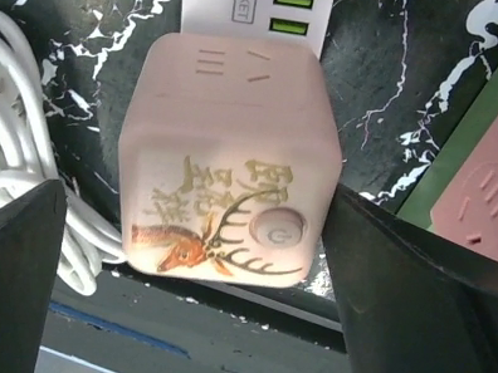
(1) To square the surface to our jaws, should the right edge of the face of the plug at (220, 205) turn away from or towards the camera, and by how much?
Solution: turn it away from the camera by 5°
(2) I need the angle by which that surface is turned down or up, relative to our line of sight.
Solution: down by 43°
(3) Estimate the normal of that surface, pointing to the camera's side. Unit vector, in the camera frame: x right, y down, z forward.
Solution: [0.00, 0.65, -0.76]
